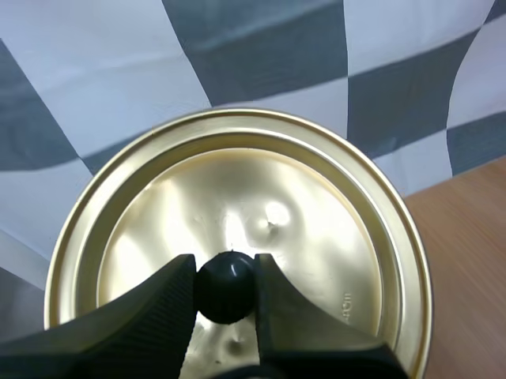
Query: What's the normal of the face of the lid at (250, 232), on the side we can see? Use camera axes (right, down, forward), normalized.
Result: [-0.07, -0.22, -0.97]
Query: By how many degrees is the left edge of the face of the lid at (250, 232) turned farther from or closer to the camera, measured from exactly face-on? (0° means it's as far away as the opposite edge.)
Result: 5 degrees farther
